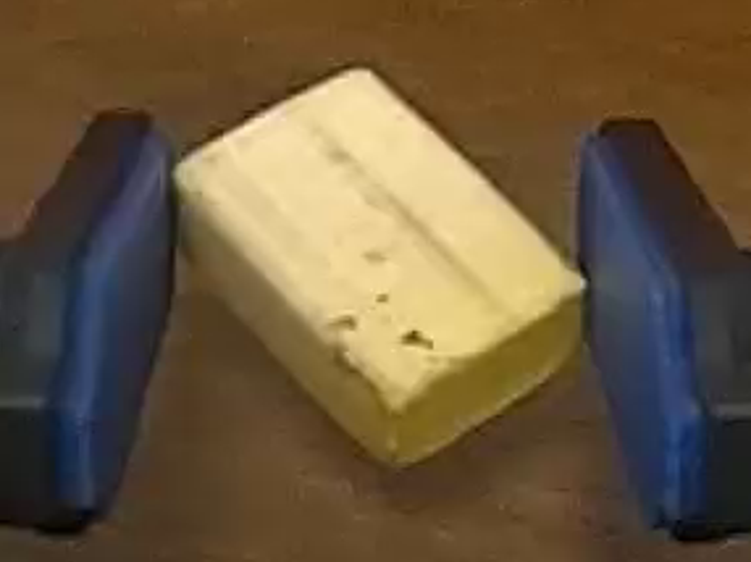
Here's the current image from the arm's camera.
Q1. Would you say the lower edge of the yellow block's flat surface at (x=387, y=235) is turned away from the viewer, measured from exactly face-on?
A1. nope

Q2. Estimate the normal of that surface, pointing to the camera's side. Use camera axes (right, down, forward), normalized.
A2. (0.03, -0.61, -0.79)

